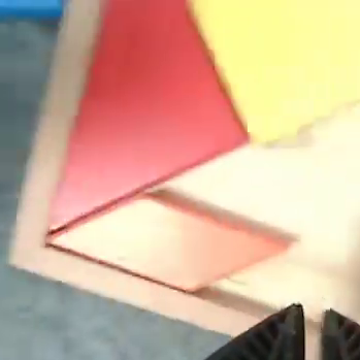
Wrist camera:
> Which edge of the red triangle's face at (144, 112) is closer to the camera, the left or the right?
The right edge.
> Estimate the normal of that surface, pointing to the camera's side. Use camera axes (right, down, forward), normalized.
x=-0.29, y=0.09, z=-0.95
